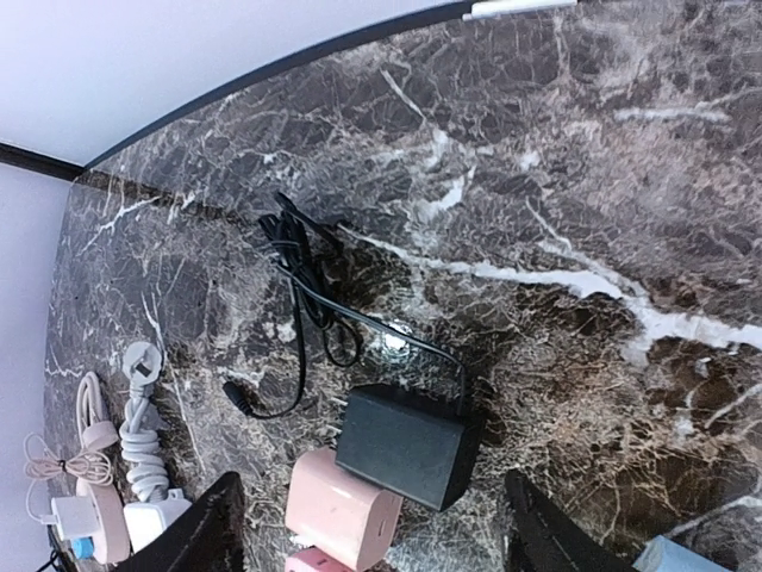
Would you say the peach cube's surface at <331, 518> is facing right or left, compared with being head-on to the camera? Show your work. Normal (right, down, forward): (-0.55, -0.15, -0.82)
Result: left
